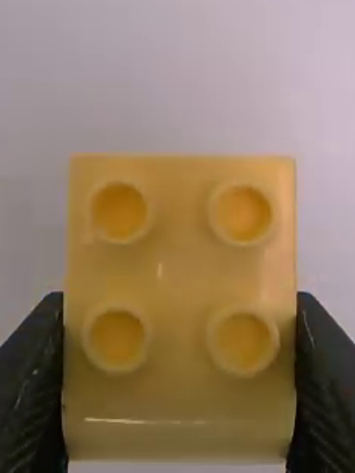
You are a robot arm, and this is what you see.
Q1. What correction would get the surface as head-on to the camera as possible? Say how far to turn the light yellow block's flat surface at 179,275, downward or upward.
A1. Turn it 9° up.

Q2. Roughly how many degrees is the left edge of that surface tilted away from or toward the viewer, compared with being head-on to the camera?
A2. 2° away.

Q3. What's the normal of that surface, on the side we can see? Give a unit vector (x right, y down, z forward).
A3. (-0.04, 0.10, -0.99)

